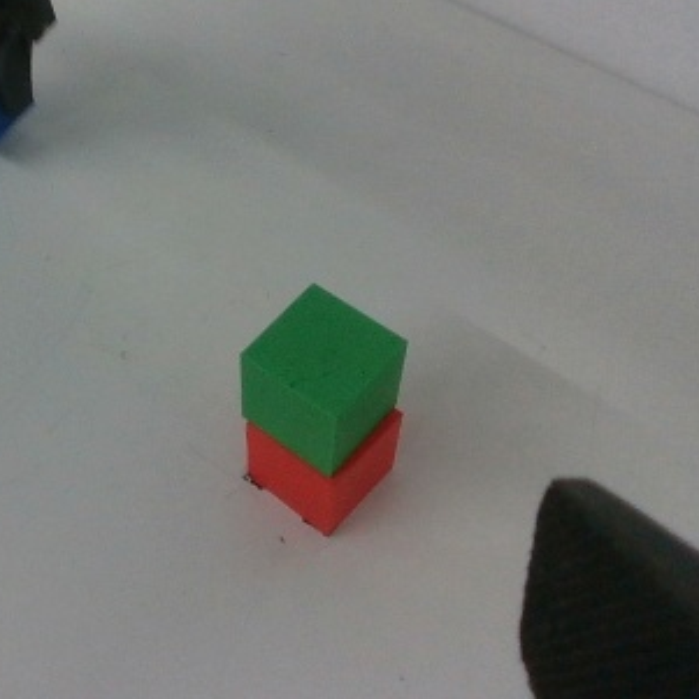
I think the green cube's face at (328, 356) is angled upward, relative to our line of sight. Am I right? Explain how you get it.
Normal (right, down, forward): x=0.01, y=-0.46, z=-0.89
Result: yes
